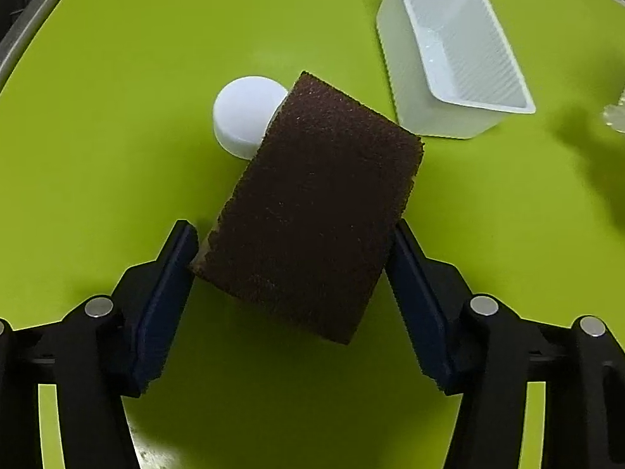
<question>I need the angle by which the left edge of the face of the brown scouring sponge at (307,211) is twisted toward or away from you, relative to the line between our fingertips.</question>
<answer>Toward by 12°.</answer>
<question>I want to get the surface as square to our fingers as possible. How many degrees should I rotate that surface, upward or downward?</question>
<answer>Turn it down by 39°.</answer>
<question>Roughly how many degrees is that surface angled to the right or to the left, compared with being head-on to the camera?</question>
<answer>Right by 16°.</answer>
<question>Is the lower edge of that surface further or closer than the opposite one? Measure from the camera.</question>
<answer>Closer.</answer>
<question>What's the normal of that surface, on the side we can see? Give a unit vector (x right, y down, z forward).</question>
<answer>x=0.28, y=-0.16, z=-0.95</answer>
